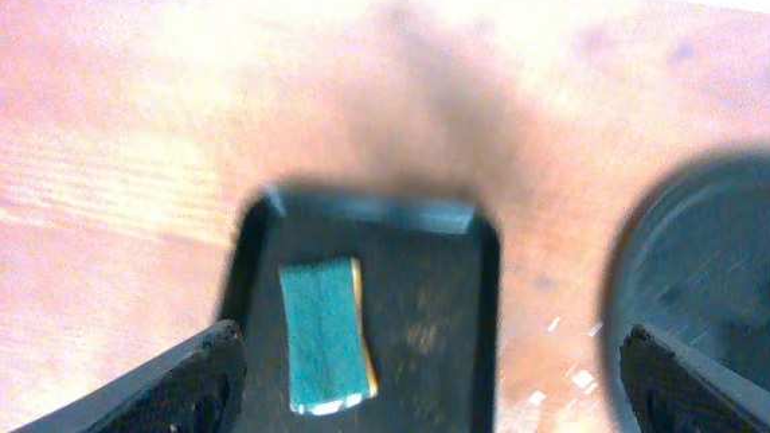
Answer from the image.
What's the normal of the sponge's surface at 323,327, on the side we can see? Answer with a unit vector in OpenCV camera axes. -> x=-0.02, y=-0.31, z=-0.95
